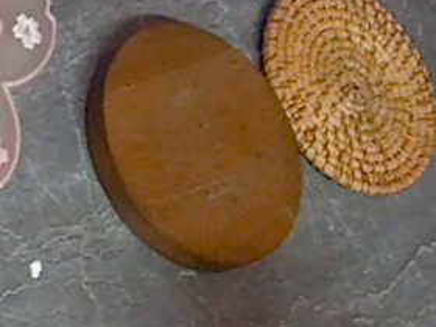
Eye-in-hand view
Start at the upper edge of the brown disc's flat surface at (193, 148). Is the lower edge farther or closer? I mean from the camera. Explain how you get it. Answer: Normal (right, down, forward): x=0.71, y=-0.35, z=-0.61
Result: closer
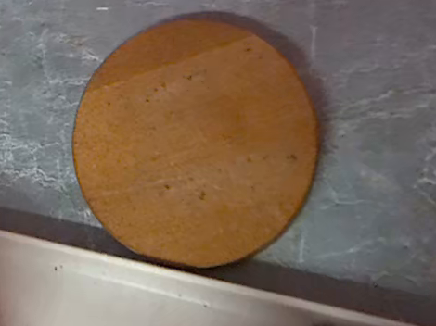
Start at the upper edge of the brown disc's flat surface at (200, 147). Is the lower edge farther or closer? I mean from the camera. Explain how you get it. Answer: Normal (right, down, forward): x=-0.17, y=-0.25, z=-0.95
Result: closer
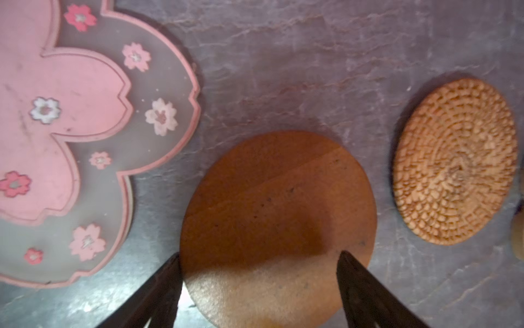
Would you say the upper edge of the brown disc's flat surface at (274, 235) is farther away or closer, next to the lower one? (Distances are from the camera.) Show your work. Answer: Normal (right, down, forward): x=0.21, y=0.08, z=-0.97
Result: closer
